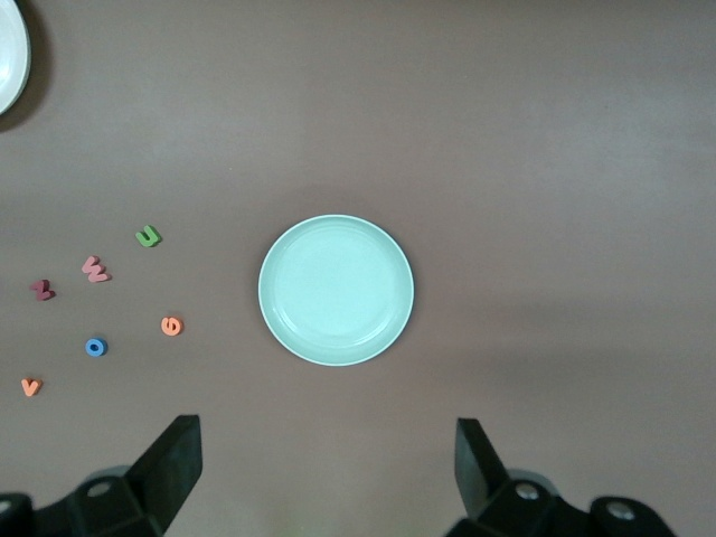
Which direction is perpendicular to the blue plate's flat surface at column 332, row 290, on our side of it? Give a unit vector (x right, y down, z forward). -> [-0.01, 0.17, -0.99]
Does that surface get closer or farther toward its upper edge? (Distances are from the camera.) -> Closer
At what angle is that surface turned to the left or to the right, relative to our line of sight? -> To the left by 4°
